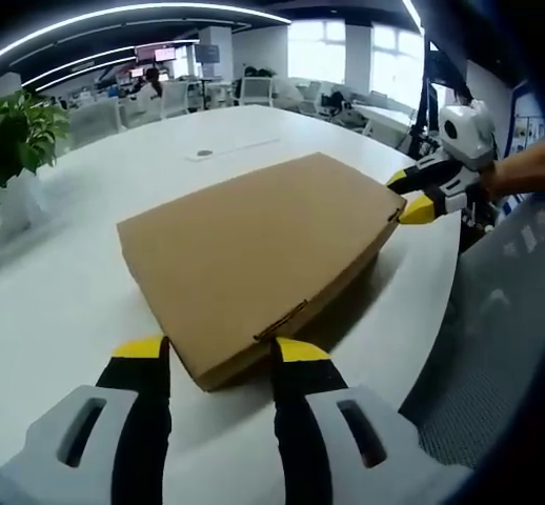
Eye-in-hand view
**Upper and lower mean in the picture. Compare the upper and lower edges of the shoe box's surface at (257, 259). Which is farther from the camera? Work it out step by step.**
Normal (right, down, forward): (0.10, -0.69, -0.71)
Result: Upper

